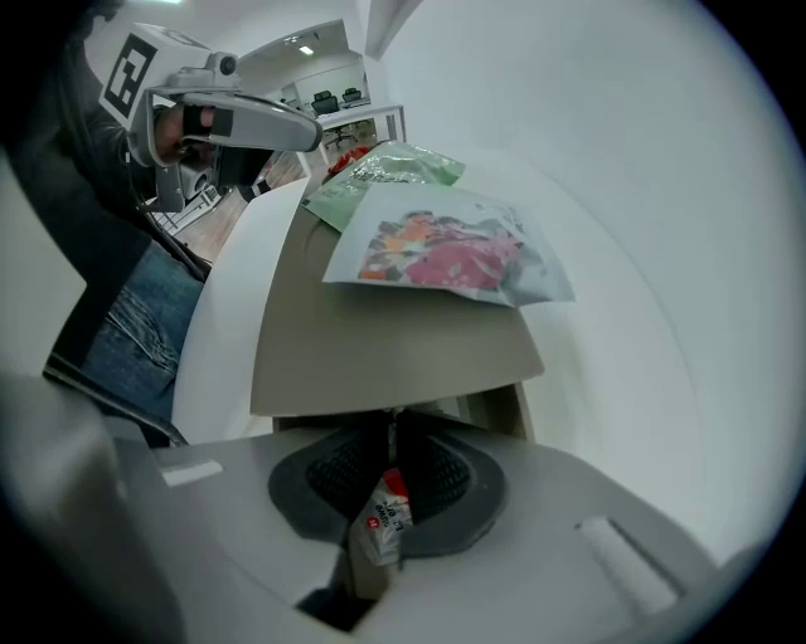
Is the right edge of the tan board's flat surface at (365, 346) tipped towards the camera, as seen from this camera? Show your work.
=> Normal (right, down, forward): (-0.08, -0.43, -0.90)
Result: Yes.
